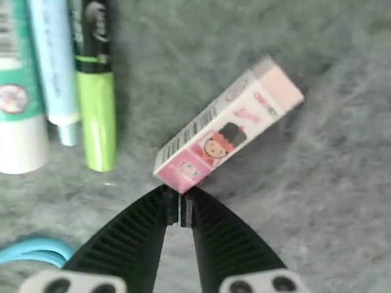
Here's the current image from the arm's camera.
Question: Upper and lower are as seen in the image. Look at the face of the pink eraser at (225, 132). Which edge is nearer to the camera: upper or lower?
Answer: Upper

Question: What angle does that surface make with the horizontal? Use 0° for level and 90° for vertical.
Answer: 6°

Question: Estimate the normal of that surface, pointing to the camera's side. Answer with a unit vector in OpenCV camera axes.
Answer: (-0.11, 0.52, -0.85)

